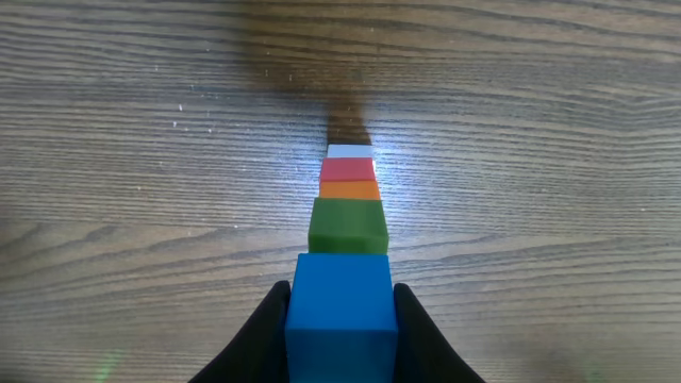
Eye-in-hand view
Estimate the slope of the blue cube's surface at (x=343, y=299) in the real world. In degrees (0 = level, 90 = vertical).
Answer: 82°.
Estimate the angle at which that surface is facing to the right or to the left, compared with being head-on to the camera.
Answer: 0°.
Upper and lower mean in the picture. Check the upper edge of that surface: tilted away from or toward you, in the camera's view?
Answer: Away.
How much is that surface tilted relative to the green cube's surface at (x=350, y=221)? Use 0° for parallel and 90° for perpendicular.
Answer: 2°.
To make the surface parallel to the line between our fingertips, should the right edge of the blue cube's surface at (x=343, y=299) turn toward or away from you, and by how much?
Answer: Turn it away from me by 1°.
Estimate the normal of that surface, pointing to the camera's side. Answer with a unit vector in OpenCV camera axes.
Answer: [0.00, -0.84, -0.55]
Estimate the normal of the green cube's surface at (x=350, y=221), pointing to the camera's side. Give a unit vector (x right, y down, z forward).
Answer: [0.03, -0.84, -0.54]
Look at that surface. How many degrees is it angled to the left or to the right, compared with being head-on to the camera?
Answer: Right by 5°.
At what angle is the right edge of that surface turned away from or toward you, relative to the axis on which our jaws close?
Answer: Away by 1°.
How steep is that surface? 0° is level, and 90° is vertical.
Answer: 82°.
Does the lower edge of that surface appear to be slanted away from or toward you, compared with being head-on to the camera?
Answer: Toward.
